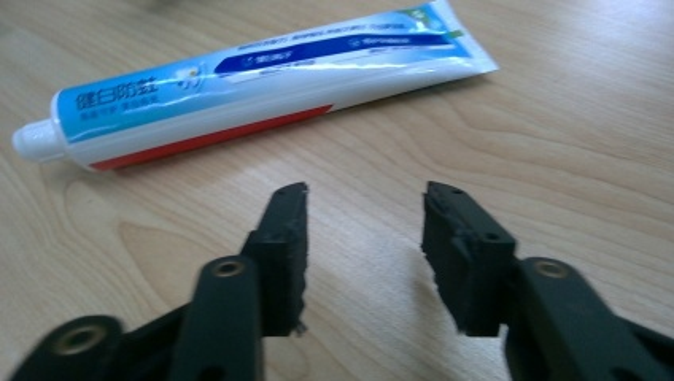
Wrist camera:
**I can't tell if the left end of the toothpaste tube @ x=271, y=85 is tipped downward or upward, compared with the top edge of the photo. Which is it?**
down

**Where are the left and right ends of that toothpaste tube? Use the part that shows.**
x=16, y=150 and x=493, y=29

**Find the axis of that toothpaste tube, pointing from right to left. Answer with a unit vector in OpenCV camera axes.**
(-0.95, 0.29, -0.14)

